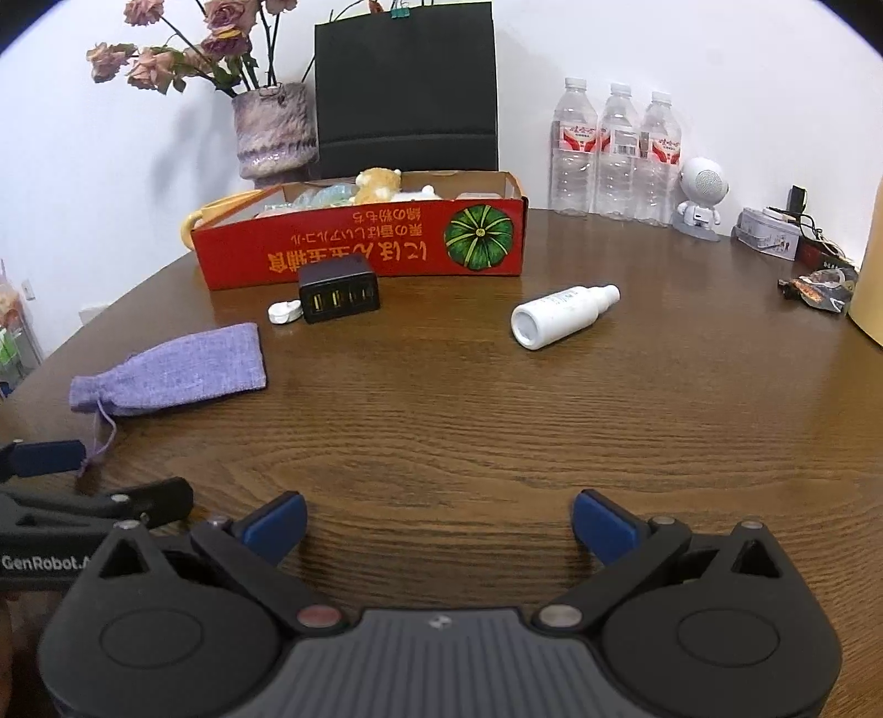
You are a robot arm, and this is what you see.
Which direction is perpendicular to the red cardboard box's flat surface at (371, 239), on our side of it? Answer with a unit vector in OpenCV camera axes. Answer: x=-0.08, y=0.58, z=-0.81
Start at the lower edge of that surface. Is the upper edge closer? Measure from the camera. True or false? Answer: True
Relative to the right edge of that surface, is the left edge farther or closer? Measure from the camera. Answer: Farther
